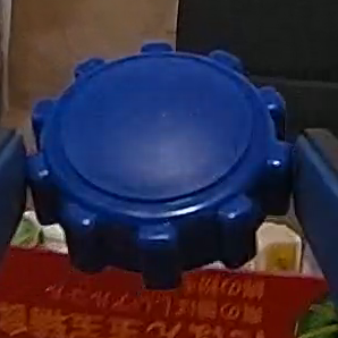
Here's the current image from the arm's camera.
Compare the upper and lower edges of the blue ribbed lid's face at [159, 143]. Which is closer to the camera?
Lower
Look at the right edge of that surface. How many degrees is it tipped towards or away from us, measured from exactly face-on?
3 deg towards
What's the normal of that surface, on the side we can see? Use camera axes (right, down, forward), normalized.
(-0.04, -0.57, -0.82)
